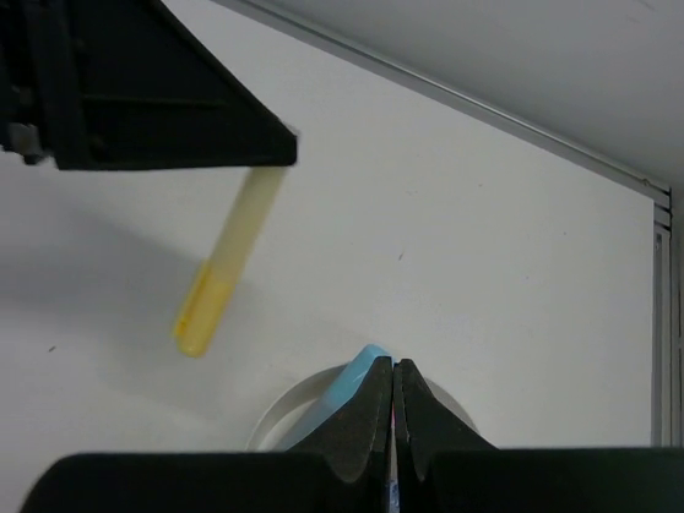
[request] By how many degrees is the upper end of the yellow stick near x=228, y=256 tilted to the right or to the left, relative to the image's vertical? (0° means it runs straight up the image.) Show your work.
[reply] Ends: upper x=272, y=161; lower x=183, y=353
Result: 25° right
